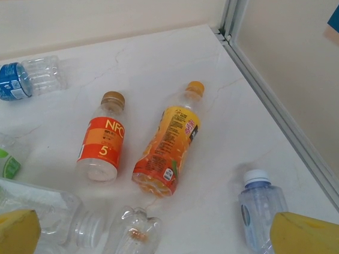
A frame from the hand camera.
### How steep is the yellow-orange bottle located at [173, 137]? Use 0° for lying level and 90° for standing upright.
2 degrees

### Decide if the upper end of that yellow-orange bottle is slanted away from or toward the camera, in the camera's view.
away from the camera

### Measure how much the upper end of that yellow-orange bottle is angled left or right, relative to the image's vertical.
23 degrees right

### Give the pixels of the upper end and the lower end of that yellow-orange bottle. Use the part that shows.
[197, 81] and [149, 193]

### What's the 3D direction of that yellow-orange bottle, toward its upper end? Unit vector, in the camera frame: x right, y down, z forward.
x=0.33, y=-0.74, z=0.59

